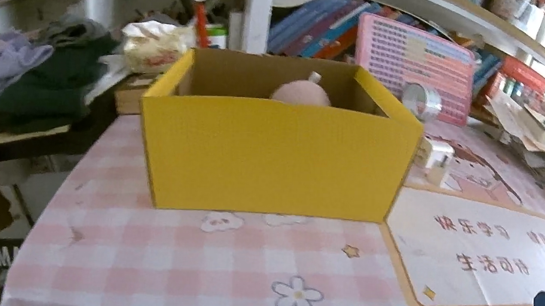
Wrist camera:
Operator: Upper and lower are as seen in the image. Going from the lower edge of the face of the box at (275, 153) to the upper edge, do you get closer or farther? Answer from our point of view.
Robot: closer
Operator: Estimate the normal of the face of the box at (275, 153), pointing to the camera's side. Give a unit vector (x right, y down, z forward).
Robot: [0.04, 0.51, -0.86]
